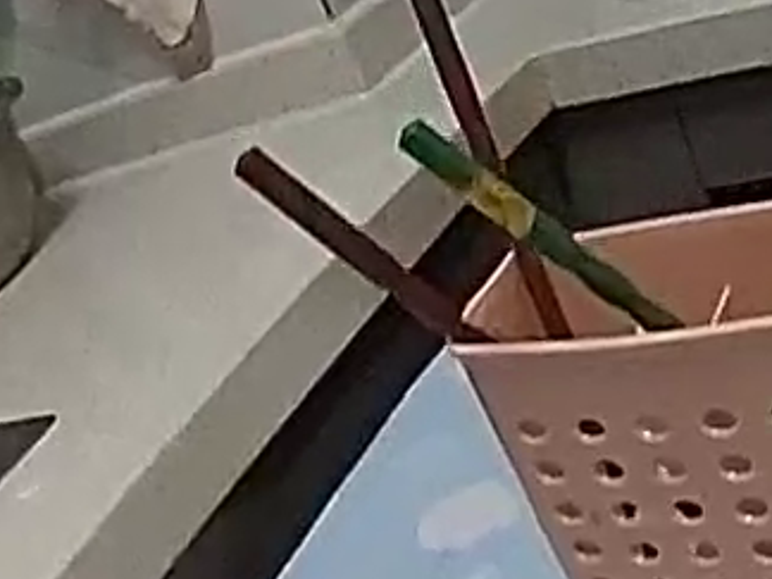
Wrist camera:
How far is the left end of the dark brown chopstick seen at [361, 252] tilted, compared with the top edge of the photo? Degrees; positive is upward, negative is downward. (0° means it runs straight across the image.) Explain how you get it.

Ends: left [240, 156]; right [484, 348]
Result: 38

